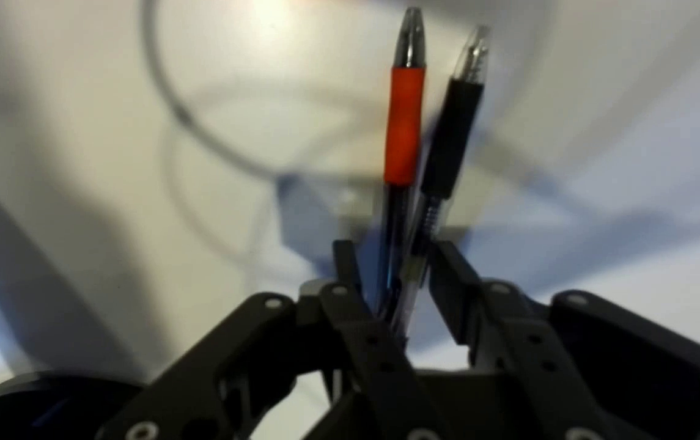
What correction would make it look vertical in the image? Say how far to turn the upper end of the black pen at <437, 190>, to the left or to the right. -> turn it left by 16°
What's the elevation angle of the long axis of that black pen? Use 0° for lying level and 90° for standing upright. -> 6°
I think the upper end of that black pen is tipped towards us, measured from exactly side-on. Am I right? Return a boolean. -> true
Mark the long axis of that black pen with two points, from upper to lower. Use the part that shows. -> <483, 26> and <395, 338>
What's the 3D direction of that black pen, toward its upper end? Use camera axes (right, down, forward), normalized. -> (0.19, -0.91, -0.37)
